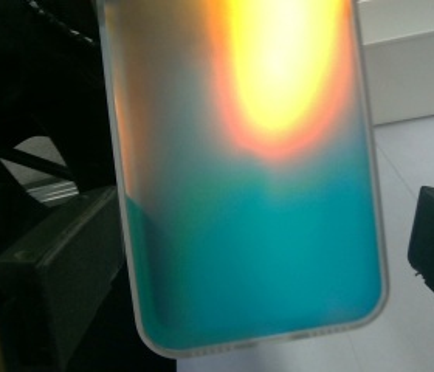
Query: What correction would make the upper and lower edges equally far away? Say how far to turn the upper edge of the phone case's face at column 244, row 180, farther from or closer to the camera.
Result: Turn it 1° closer to the camera
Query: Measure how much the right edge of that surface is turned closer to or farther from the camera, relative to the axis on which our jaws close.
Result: 2° farther from the camera
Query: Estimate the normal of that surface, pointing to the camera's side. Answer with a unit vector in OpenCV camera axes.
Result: (0.00, 0.00, -1.00)
